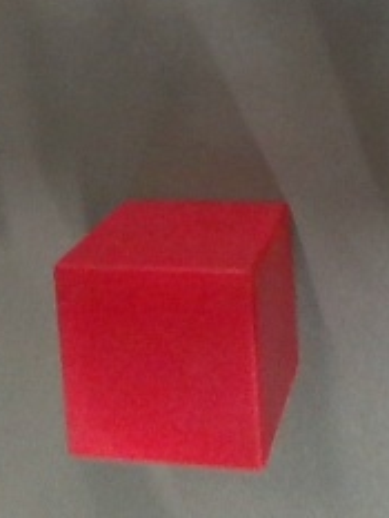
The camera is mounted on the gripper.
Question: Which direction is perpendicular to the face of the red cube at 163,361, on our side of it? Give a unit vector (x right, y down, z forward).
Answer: x=-0.28, y=0.32, z=-0.91

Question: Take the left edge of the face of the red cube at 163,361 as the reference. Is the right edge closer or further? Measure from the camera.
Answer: closer

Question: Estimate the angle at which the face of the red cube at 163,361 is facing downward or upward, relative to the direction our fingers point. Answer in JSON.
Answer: {"direction": "up", "degrees": 5}

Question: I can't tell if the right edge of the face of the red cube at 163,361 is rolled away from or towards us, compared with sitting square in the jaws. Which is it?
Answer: towards

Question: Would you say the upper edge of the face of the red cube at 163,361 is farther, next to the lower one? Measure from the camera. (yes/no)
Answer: no

